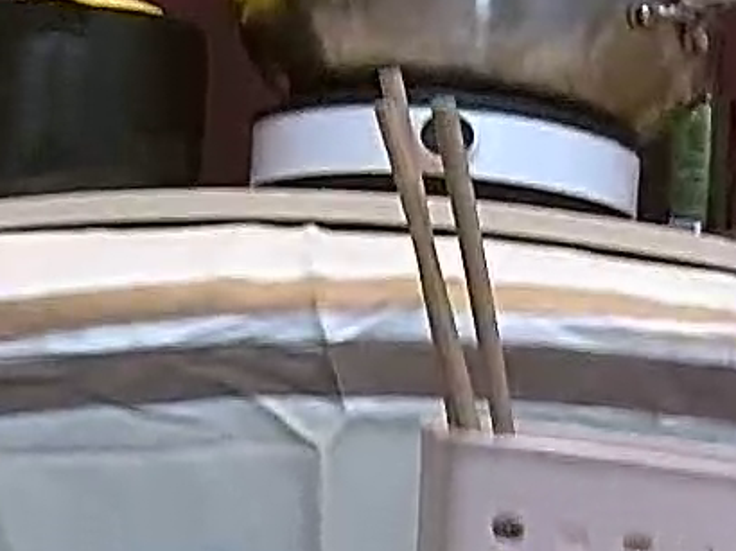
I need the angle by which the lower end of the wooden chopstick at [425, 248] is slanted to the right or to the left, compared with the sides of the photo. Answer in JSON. {"direction": "right", "degrees": 13}
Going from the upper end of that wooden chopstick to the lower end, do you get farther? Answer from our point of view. yep
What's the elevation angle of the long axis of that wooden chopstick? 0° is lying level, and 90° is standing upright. 69°
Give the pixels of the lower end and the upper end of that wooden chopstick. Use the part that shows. [464, 432] and [381, 68]
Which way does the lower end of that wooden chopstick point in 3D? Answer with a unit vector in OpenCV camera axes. x=0.21, y=0.95, z=0.22
